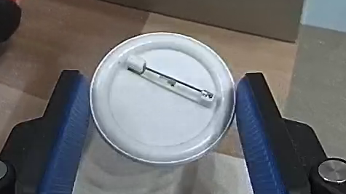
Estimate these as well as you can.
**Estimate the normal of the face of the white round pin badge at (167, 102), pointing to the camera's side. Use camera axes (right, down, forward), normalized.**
(-0.03, -0.34, -0.94)

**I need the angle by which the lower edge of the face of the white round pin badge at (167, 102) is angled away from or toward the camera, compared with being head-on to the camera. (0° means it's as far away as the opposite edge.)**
19 degrees toward the camera

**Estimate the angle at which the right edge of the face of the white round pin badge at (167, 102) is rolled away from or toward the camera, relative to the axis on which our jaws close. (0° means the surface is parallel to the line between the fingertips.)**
3 degrees toward the camera

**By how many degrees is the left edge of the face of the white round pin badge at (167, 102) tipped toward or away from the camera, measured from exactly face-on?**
2 degrees away from the camera

